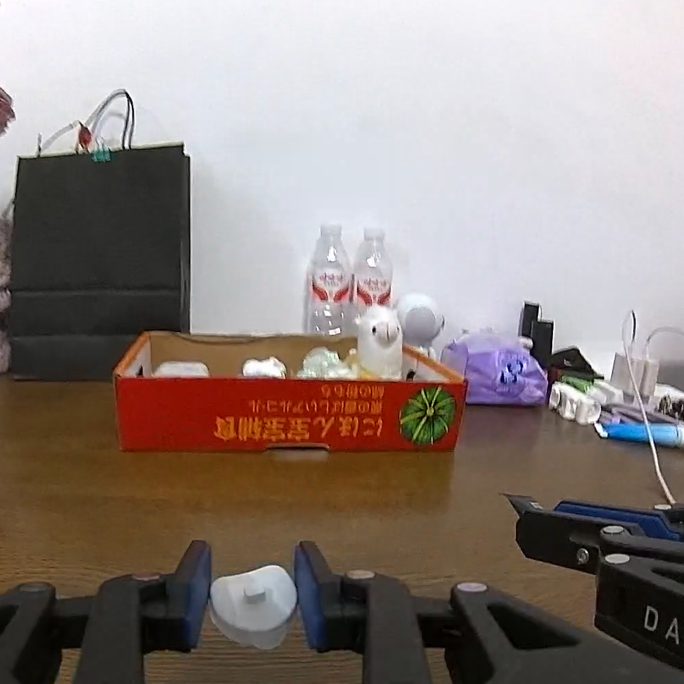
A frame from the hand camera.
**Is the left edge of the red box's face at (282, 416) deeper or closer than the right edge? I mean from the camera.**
Closer

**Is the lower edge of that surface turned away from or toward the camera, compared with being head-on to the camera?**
Away from the camera

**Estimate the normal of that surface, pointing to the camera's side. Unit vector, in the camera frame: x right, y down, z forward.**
[0.24, 0.24, -0.94]

